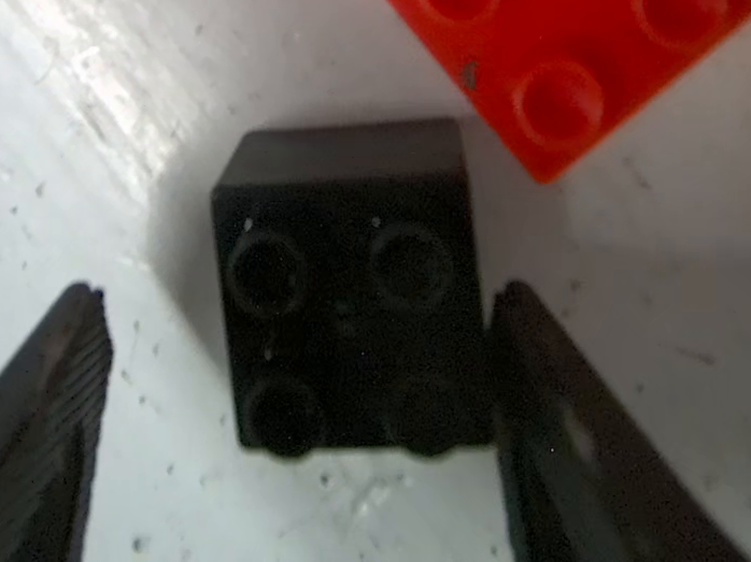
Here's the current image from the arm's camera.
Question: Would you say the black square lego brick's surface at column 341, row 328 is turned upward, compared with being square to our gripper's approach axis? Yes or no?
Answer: Yes

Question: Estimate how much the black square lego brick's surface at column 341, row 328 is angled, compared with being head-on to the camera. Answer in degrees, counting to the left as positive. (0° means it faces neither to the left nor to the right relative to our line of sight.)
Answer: 4

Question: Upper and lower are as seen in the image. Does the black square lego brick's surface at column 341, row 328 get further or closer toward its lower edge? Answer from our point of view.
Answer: Further

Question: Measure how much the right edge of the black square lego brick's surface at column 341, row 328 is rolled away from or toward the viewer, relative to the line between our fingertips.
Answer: Toward the viewer by 6 deg

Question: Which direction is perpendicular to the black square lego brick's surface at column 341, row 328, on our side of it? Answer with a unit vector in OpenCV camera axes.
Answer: x=-0.02, y=0.47, z=-0.88

